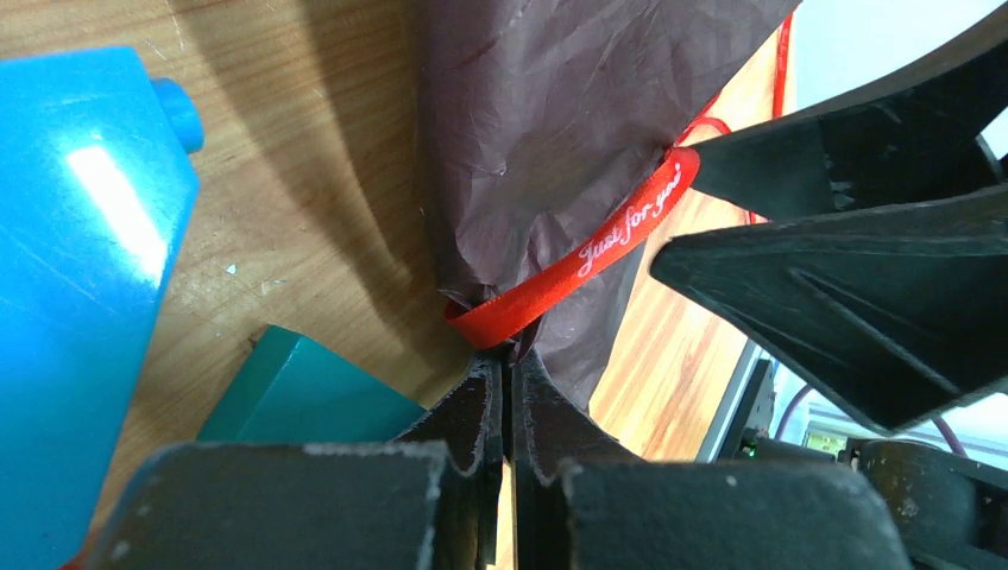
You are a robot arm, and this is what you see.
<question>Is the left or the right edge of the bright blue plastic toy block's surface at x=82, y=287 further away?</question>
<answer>Right</answer>
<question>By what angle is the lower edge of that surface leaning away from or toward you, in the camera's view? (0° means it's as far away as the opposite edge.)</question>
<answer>Away by 6°</answer>
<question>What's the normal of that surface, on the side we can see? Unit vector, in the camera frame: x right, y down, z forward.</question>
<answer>x=0.80, y=0.10, z=-0.60</answer>
